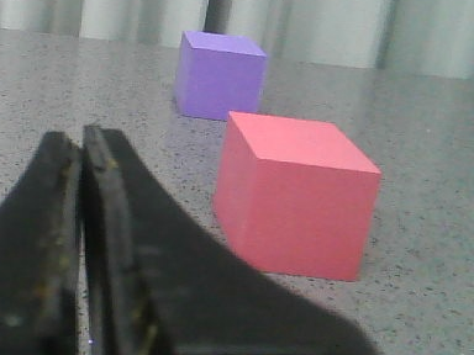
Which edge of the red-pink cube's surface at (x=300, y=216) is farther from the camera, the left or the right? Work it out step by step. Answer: Normal (right, down, forward): (0.18, 0.45, -0.87)
Result: The right edge
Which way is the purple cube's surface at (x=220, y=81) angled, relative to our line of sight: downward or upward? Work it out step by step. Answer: Normal (right, down, forward): (0.21, 0.46, -0.86)
Result: Downward
